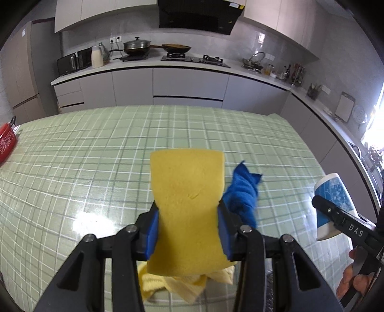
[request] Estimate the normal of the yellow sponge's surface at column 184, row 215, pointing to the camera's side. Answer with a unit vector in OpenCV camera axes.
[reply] (0.09, -0.40, -0.91)
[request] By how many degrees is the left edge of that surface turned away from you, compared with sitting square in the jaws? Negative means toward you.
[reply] -3
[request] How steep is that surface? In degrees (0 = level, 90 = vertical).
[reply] 20 deg
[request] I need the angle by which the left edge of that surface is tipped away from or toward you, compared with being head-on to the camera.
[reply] 2 deg toward
